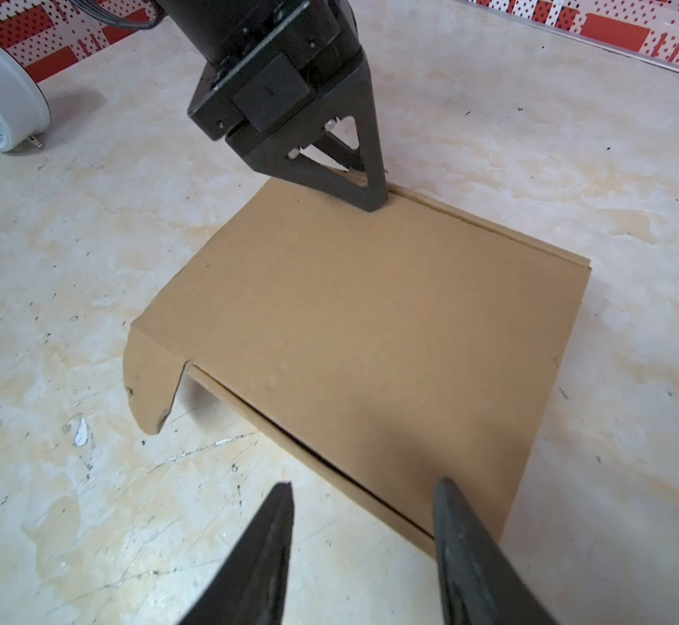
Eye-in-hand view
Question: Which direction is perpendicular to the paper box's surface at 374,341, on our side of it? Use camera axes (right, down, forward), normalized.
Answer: [-0.09, -0.47, -0.88]

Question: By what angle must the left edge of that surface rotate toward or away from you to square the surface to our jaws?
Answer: turn it 3 deg toward me

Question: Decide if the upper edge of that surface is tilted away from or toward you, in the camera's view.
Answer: away

